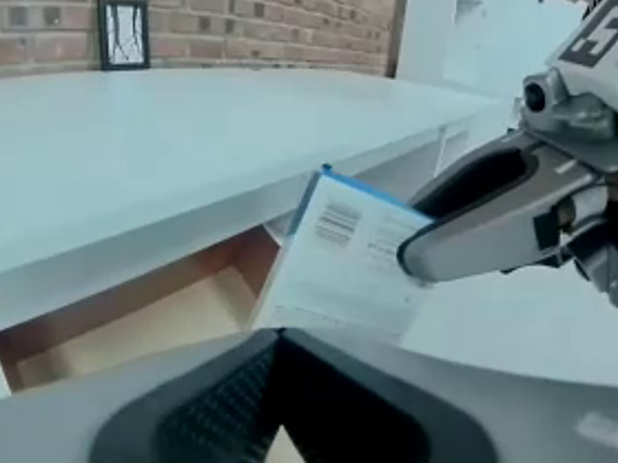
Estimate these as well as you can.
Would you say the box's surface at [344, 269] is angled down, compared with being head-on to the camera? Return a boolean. True
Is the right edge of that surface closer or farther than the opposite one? Farther
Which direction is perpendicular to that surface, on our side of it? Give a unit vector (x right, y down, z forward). (0.13, 0.28, -0.95)
